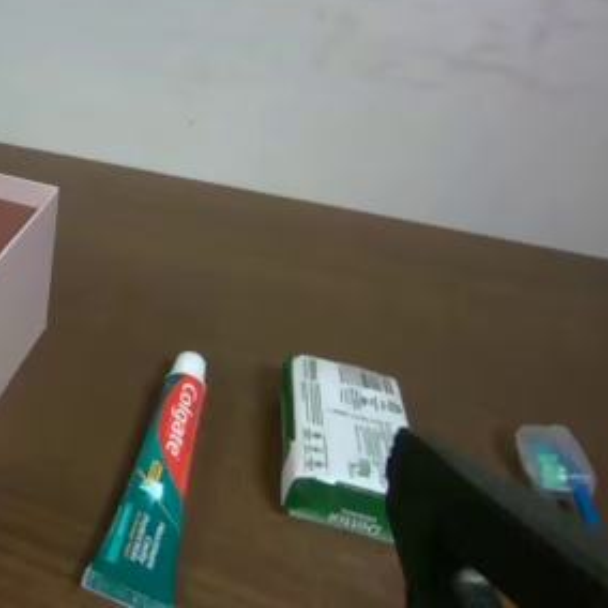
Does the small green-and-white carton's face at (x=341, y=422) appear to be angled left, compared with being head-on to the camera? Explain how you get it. Normal (right, down, forward): x=0.23, y=-0.83, z=-0.51
Result: No
